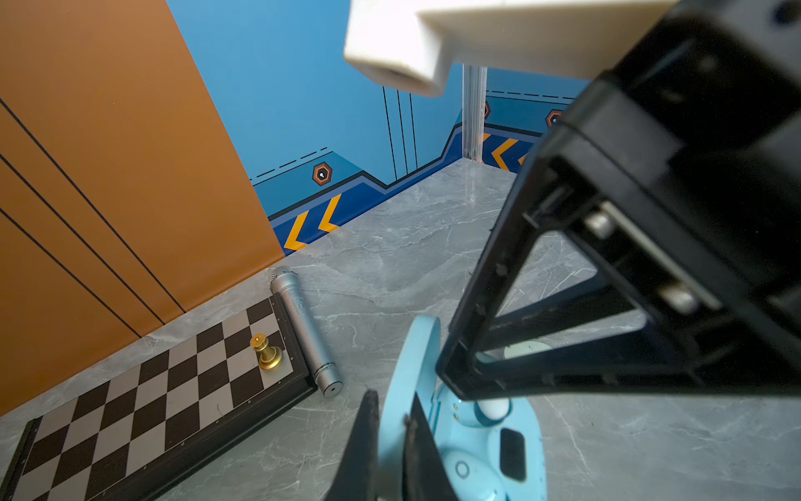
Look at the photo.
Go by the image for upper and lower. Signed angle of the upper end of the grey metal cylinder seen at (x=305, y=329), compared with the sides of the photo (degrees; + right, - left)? -23
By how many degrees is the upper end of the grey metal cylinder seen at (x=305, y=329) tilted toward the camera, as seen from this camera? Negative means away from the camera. -41
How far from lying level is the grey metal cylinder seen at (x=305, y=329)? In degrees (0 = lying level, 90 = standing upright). 4 degrees
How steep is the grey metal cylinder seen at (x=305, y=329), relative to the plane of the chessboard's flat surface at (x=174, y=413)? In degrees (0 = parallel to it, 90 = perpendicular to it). 4 degrees
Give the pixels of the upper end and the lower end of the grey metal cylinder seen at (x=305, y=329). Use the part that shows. (x=278, y=266) and (x=333, y=395)
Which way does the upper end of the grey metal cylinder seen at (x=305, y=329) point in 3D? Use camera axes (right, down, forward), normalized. [-0.55, -0.54, 0.64]
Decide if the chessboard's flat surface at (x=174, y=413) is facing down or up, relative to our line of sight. up
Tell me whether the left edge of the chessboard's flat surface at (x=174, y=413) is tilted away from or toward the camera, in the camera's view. away from the camera
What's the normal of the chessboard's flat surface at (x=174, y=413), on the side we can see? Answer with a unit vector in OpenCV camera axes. [-0.12, -0.76, -0.64]
